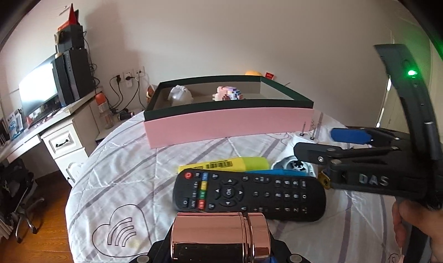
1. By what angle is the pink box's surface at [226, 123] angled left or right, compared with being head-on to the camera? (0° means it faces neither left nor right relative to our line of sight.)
right by 15 degrees
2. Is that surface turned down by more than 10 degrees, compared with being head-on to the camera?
yep
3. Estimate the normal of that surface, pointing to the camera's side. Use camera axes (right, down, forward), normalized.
(0.21, 0.43, -0.88)
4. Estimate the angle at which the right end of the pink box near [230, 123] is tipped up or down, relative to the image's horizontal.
up by 6 degrees
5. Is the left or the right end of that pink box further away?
the right end
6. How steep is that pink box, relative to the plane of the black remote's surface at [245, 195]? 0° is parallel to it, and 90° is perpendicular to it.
7 degrees
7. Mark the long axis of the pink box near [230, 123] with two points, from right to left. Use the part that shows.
[314, 120] and [146, 136]
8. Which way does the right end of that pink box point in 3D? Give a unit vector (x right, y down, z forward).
(0.98, -0.12, 0.18)
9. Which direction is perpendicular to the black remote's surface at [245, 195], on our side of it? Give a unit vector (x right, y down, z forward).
(-0.06, -0.64, -0.77)
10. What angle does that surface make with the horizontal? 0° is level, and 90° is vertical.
23 degrees
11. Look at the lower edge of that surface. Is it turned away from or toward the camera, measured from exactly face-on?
toward the camera
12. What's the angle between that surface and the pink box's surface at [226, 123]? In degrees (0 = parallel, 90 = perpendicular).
68 degrees
